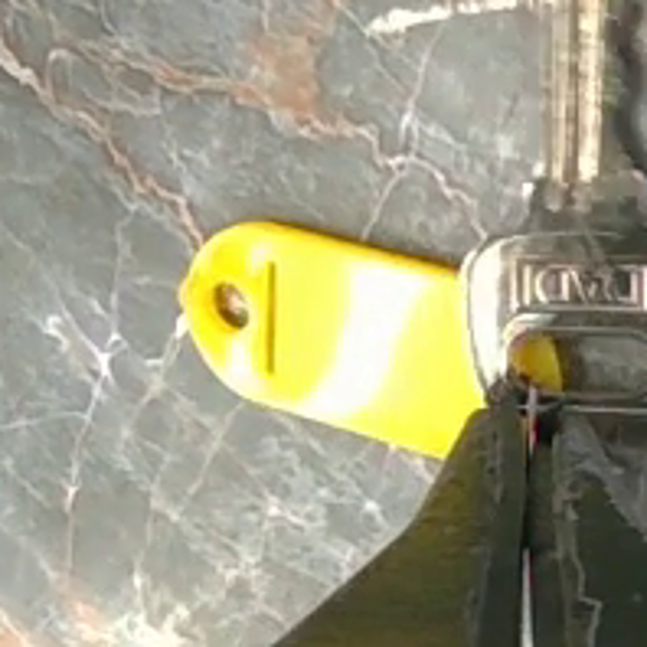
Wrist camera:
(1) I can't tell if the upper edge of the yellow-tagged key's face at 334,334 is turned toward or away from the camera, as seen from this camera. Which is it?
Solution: Toward
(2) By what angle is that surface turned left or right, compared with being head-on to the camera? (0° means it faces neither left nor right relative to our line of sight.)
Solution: Left by 33 degrees
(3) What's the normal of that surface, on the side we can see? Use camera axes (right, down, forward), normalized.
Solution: x=-0.54, y=0.17, z=-0.83
